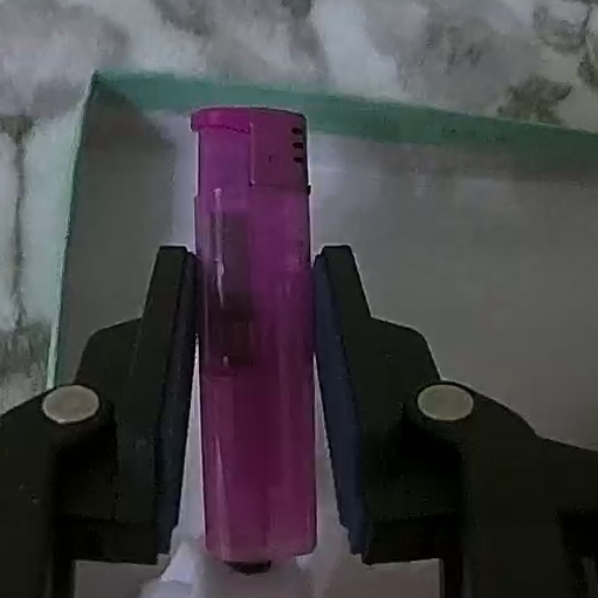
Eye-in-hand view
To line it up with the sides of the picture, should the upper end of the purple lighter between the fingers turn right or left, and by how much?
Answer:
Turn it 1° right
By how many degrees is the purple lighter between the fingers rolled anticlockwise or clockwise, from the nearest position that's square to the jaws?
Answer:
1° anticlockwise
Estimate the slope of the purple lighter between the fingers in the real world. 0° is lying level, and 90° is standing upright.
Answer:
18°
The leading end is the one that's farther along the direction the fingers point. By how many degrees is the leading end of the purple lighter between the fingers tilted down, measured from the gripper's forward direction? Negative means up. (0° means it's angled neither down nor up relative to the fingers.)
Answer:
-60
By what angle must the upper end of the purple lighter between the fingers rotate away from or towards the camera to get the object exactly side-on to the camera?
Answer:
Turn it 6° away from the camera
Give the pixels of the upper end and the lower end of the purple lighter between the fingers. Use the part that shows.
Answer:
(253,106) and (260,566)
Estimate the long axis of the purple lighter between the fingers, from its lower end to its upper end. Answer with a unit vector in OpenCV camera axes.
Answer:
x=-0.02, y=-1.00, z=-0.04
